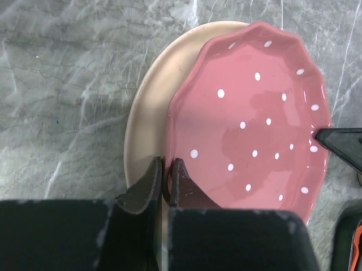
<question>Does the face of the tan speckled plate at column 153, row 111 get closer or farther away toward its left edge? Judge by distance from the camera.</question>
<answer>Closer</answer>
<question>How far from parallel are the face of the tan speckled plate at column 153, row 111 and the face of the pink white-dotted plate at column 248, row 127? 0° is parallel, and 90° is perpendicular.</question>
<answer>4 degrees</answer>
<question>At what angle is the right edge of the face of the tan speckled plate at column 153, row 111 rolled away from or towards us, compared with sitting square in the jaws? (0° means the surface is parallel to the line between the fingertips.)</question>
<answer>27 degrees away from us</answer>
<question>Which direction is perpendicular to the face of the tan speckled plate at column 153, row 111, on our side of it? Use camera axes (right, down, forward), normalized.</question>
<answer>x=0.45, y=0.06, z=-0.89</answer>
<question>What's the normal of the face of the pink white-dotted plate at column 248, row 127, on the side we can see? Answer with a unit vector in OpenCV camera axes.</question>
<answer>x=0.49, y=0.09, z=-0.86</answer>
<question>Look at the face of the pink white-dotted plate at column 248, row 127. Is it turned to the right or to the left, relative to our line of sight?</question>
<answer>To the right</answer>
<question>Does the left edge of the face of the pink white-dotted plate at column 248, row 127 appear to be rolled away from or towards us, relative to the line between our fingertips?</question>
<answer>Towards us</answer>
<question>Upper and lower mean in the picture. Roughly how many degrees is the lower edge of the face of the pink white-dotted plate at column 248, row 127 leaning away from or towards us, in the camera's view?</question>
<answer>6 degrees away from us</answer>
